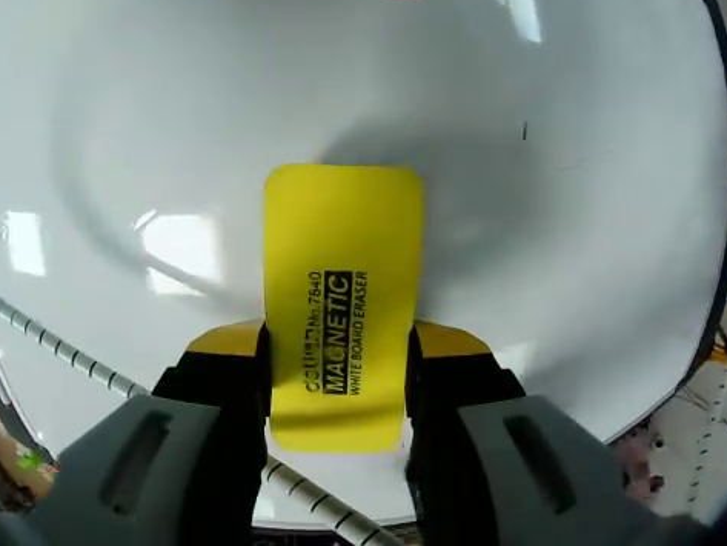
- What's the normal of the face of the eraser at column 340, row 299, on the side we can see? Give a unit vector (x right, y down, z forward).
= [0.09, 0.17, -0.98]
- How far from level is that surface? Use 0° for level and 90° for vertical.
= 9 degrees
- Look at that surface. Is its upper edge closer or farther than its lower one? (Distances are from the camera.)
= Closer
